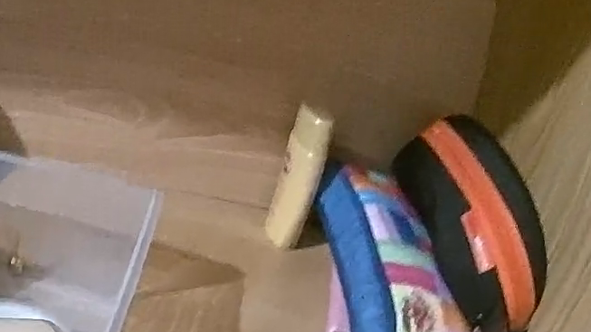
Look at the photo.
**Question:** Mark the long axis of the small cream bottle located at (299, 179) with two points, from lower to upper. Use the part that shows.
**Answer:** (276, 248) and (318, 108)

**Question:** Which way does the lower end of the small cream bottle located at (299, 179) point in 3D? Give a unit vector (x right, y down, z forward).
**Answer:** x=-0.29, y=0.86, z=0.41

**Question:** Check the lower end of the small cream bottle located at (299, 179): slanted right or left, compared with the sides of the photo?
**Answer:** left

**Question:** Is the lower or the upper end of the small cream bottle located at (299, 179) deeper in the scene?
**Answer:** the lower end

